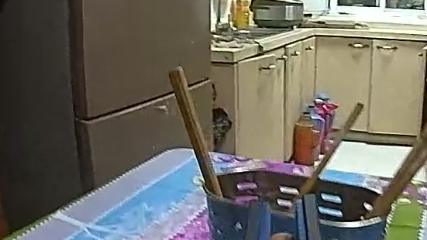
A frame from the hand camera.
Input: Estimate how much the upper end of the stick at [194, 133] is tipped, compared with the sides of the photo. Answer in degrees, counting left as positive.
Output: 18
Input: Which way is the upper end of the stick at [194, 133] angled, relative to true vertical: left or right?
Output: Left.
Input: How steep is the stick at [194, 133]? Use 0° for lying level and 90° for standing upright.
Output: 73°.
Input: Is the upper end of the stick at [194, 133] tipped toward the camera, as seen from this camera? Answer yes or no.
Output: Yes.
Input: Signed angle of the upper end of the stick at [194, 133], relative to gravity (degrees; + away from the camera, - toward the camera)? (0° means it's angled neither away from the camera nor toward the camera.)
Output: 5
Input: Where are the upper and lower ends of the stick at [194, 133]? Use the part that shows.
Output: [173, 68] and [217, 197]
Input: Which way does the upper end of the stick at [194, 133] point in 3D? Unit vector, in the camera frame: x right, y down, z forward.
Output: [-0.30, -0.93, -0.19]
